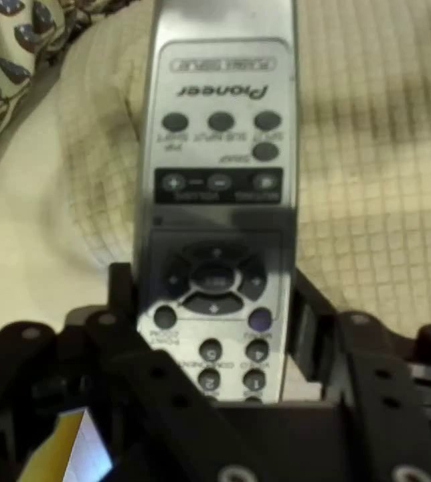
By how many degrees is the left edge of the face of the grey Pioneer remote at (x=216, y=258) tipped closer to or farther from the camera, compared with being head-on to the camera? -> Closer by 7°.
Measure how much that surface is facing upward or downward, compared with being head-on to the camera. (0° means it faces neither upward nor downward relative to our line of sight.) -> Down by 8°.
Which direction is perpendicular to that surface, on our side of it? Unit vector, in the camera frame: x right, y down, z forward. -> [0.11, 0.10, -0.99]
